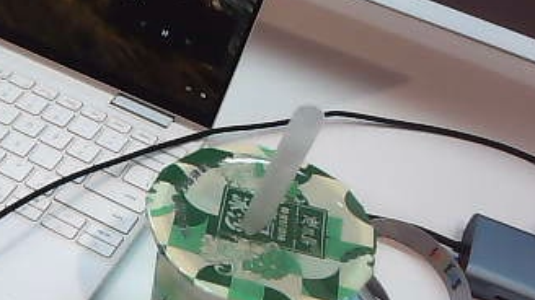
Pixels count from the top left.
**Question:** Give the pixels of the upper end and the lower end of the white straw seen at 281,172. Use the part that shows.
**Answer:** 315,107 and 248,234

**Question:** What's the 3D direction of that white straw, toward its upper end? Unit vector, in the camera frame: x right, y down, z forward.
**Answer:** x=0.28, y=-0.62, z=-0.73

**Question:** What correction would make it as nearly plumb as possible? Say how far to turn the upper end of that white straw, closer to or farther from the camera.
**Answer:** Turn it farther from the camera by 8°

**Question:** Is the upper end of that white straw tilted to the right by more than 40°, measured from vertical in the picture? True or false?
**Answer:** False

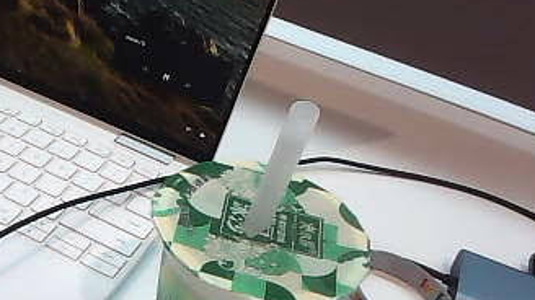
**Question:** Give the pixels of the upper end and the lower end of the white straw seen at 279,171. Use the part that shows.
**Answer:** 308,101 and 252,238

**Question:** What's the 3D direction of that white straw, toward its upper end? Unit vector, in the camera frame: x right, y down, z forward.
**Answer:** x=0.25, y=-0.69, z=-0.68

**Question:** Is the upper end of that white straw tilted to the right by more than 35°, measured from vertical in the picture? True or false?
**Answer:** False

